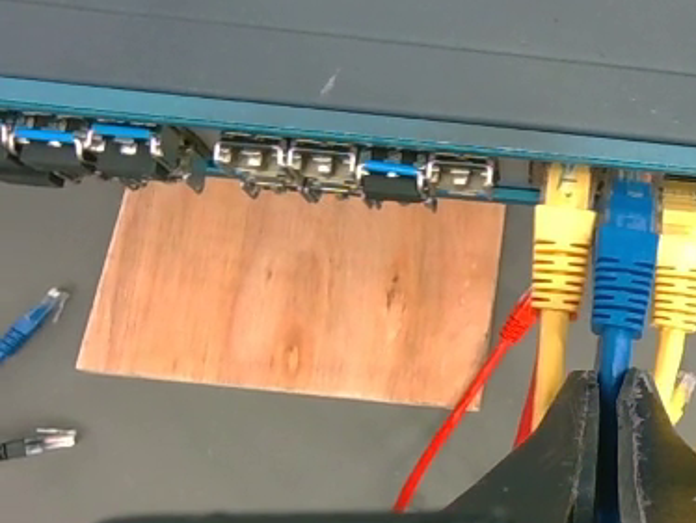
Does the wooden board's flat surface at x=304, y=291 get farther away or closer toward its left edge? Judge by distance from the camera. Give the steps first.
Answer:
Normal (right, down, forward): (-0.20, -0.29, -0.94)
Result: farther away
